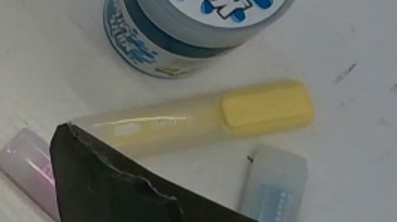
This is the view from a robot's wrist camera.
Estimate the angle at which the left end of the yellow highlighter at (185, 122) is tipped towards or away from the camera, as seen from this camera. 18° towards the camera.
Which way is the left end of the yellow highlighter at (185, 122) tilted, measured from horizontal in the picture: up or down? Down.
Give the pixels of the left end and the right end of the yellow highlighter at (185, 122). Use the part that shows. (75, 138) and (312, 103)
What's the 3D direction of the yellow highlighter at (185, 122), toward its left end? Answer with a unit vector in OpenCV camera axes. [-0.93, 0.17, -0.33]
